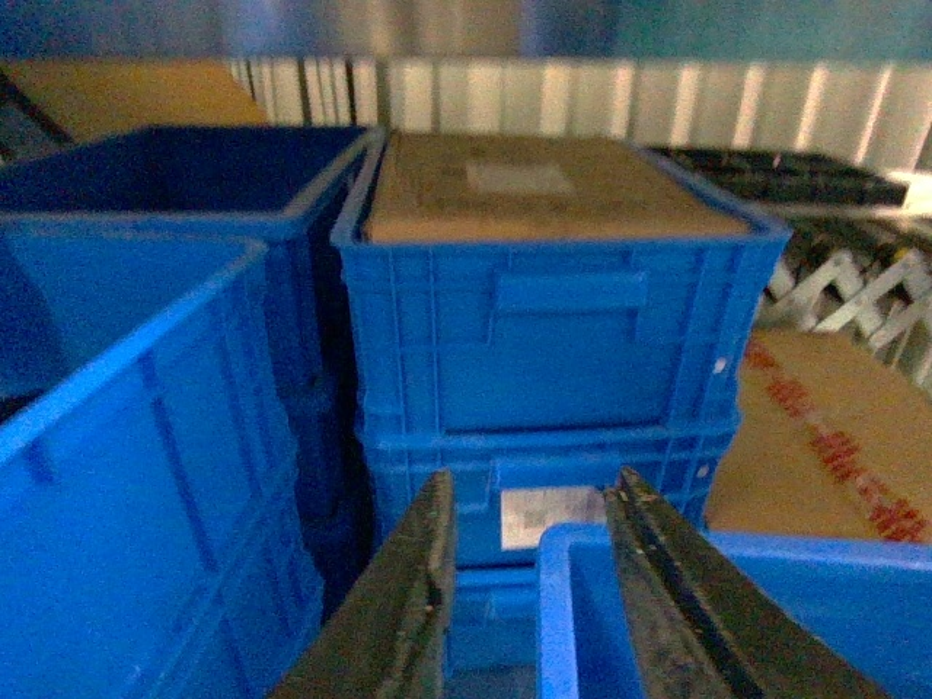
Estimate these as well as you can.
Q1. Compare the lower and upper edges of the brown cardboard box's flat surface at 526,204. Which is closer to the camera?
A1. The lower edge

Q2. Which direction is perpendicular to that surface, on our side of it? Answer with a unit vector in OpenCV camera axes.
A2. [0.04, -0.89, -0.45]

